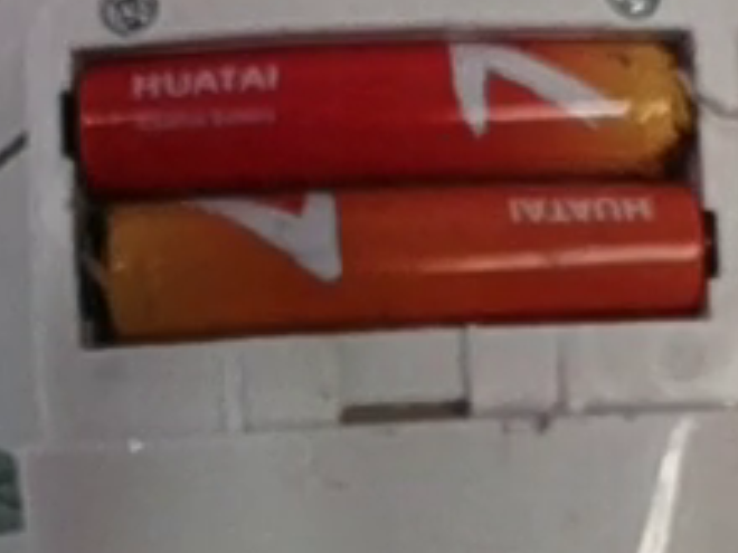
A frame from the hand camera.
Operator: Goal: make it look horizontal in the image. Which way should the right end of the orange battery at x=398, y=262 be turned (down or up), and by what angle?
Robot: Turn it 2 degrees down
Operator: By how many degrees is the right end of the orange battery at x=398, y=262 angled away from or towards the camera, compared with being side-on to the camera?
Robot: 3 degrees away
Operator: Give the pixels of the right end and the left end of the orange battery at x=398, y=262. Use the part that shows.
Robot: x=705, y=254 and x=92, y=280
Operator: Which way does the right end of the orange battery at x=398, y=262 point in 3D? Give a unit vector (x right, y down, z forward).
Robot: x=1.00, y=-0.04, z=0.03
